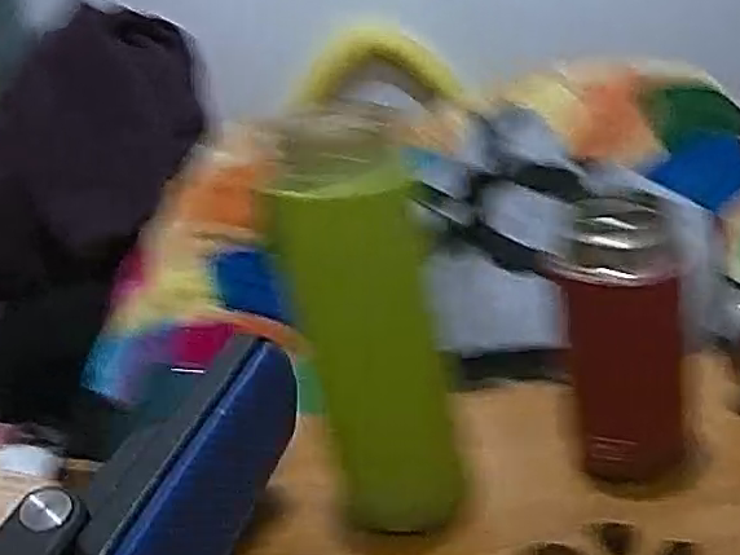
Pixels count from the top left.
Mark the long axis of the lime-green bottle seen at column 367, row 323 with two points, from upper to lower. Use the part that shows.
column 330, row 108 and column 419, row 533

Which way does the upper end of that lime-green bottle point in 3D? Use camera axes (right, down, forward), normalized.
(-0.16, -0.90, -0.40)

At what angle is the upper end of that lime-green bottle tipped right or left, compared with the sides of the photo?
Left by 12 degrees

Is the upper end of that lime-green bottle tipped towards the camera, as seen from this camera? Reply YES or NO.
YES

